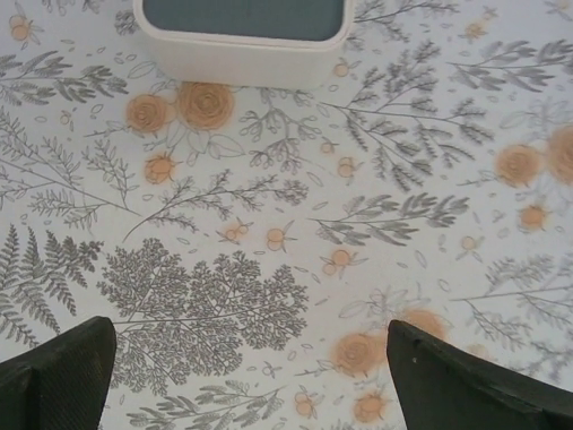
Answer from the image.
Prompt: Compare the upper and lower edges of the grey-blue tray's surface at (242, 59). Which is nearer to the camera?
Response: the upper edge

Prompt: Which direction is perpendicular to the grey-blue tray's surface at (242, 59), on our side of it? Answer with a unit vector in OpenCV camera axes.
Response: x=-0.06, y=0.99, z=-0.14

